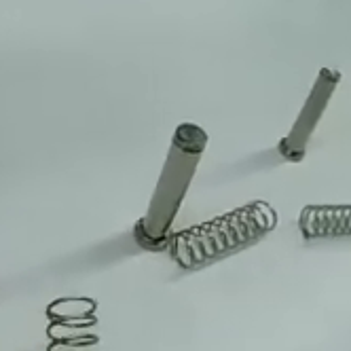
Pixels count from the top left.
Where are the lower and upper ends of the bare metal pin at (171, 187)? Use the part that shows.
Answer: (145, 248) and (197, 125)
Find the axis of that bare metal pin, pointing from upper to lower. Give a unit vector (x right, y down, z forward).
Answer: [-0.28, 0.68, 0.68]
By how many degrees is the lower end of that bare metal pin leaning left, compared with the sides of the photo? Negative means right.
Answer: 23
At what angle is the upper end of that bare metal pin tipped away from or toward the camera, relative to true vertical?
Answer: 0 deg.
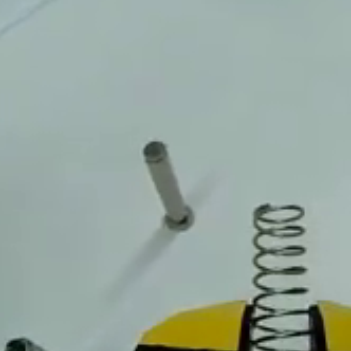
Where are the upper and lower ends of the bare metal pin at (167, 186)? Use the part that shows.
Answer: (151, 141) and (183, 229)
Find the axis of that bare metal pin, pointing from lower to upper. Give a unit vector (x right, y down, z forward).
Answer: [-0.21, -0.64, -0.74]
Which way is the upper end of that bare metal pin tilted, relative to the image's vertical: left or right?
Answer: Left.
